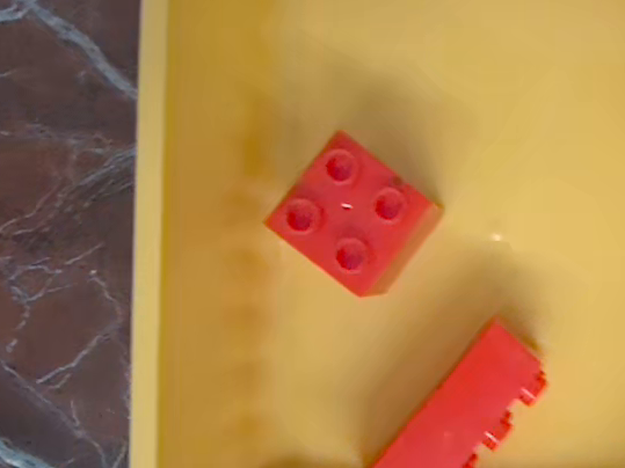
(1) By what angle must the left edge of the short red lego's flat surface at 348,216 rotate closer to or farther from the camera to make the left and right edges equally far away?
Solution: turn it 11 deg closer to the camera
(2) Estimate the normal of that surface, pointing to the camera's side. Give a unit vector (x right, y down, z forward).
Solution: [-0.23, -0.02, -0.97]
